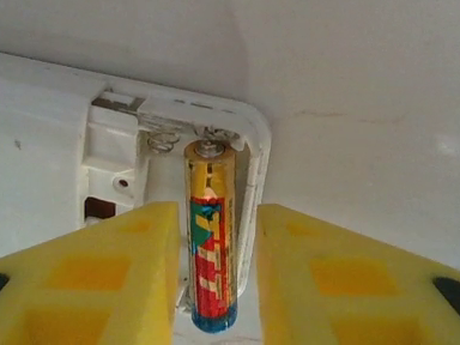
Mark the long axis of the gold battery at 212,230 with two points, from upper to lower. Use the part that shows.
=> 210,140 and 213,332
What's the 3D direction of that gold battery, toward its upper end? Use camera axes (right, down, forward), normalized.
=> (0.00, -0.86, -0.51)
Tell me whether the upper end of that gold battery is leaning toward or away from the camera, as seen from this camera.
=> Toward.
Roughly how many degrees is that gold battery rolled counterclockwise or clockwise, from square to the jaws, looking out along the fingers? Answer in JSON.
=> {"direction": "counterclockwise", "degrees": 1}
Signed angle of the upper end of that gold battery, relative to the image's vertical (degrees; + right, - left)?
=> -1
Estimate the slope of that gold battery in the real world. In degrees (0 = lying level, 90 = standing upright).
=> 2°.
